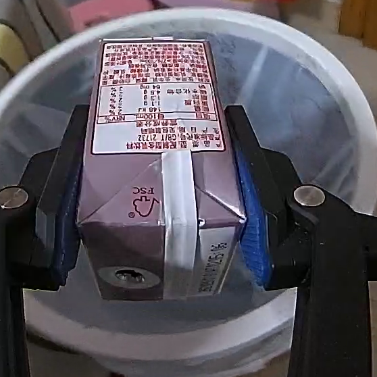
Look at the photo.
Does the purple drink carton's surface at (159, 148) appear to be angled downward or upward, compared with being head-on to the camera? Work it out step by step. Normal (right, down, forward): [0.03, -0.53, -0.85]
Result: upward
